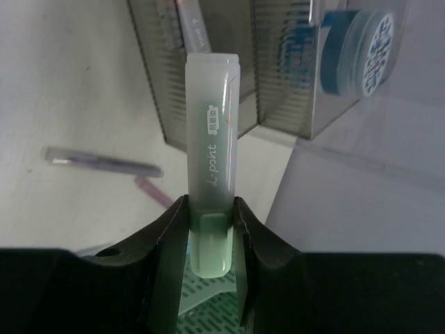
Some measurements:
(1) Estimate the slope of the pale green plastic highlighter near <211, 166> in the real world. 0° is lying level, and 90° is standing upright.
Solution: 7 deg
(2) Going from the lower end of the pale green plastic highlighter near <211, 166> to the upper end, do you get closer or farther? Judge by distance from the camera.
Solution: closer
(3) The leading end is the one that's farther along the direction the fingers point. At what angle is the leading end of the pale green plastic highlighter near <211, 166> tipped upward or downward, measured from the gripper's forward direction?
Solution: up by 57 deg
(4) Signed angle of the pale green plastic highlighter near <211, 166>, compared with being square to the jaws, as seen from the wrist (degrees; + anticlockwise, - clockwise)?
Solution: 0
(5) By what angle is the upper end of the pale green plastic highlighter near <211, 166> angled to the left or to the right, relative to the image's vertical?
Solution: 0 deg
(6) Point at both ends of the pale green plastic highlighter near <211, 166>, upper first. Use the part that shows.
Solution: <211, 54> and <211, 277>
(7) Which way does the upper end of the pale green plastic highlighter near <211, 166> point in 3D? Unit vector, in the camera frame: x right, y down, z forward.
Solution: [0.01, -0.96, -0.29]
